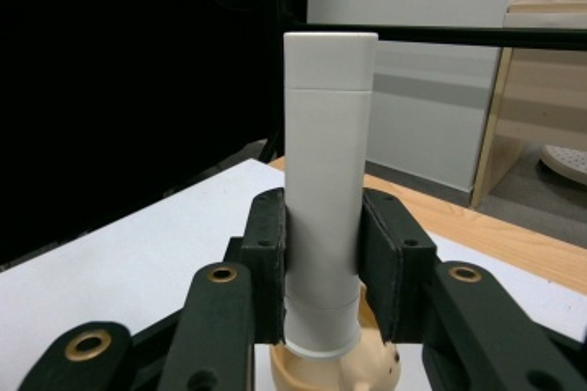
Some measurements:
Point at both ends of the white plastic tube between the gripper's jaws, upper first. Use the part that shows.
(326, 32) and (323, 359)
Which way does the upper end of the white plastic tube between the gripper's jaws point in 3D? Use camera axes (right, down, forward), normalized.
[-0.02, -0.93, -0.36]
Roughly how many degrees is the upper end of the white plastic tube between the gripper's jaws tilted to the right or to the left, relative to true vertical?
0°.
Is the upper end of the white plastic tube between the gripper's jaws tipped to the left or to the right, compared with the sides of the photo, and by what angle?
1° to the right.
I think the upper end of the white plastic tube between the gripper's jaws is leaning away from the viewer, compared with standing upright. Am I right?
Yes.
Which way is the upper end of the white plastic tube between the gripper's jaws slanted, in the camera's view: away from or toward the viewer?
Toward the viewer.
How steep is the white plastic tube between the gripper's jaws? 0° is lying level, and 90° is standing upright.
79°.
